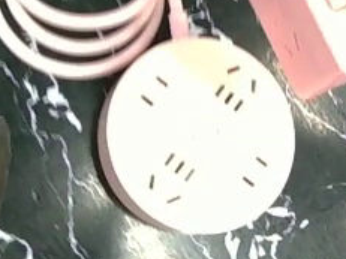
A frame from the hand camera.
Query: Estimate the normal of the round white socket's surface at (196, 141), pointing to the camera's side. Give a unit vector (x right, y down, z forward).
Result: [0.25, -0.15, -0.96]
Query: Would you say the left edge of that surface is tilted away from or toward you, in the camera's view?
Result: Toward me
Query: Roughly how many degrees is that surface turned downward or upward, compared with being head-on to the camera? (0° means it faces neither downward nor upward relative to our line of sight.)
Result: 8 degrees upward
